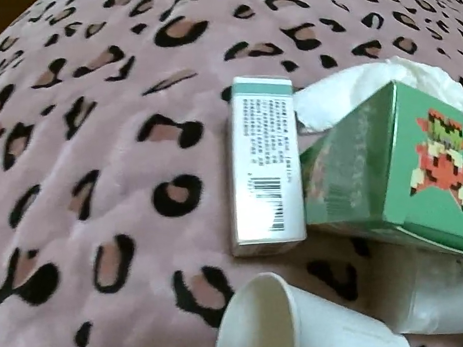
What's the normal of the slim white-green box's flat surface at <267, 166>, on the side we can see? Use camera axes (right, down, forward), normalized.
x=0.02, y=-0.41, z=-0.91
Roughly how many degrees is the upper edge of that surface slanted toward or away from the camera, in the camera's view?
26 degrees away
